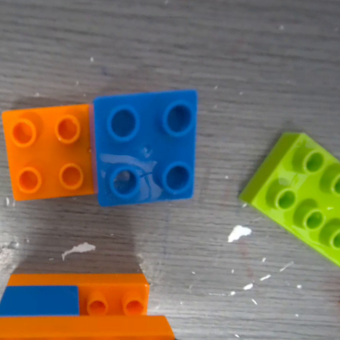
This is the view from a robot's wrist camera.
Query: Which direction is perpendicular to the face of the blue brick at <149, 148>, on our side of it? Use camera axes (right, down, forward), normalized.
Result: x=0.35, y=0.16, z=-0.93
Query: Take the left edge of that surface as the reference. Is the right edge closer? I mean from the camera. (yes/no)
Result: no
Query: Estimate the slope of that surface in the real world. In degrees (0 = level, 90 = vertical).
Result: 1°
